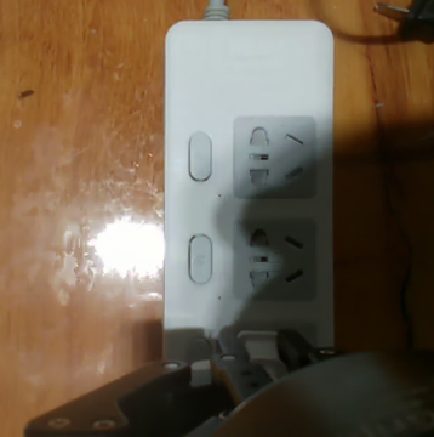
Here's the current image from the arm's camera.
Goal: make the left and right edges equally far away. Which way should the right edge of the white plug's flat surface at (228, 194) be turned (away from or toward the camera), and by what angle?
turn it 6° toward the camera

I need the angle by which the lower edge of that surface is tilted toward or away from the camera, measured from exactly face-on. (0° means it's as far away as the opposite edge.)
4° toward

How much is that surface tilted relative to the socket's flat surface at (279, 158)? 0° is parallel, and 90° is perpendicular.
0°

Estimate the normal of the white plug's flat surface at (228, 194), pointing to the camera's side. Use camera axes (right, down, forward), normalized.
(0.08, -0.02, -1.00)

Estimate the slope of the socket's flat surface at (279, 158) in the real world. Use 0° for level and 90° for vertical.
1°

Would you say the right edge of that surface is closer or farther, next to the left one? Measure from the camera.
farther

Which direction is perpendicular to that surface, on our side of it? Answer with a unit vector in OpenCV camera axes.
(0.08, -0.02, -1.00)

